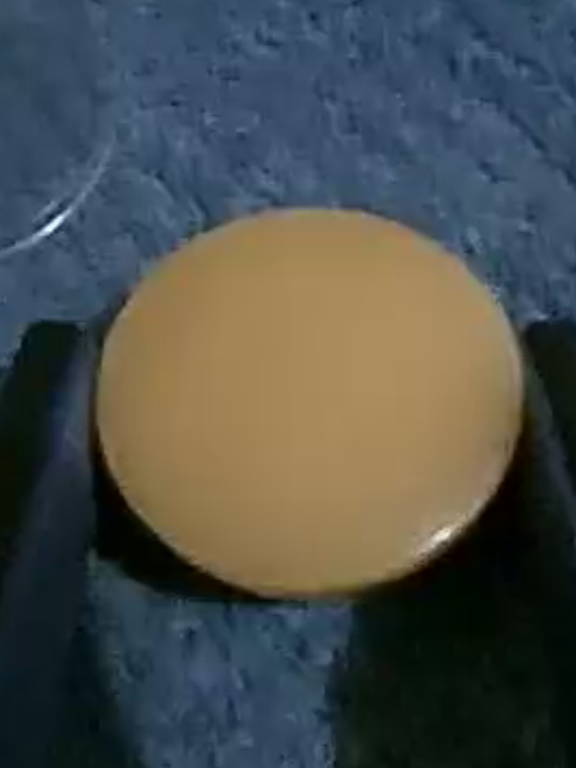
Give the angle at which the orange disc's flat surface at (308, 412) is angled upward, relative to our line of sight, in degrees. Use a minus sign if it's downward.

20

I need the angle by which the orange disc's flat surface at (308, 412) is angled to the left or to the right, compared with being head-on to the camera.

4 deg left

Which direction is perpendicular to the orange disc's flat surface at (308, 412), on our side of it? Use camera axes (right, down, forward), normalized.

(-0.08, -0.36, -0.93)

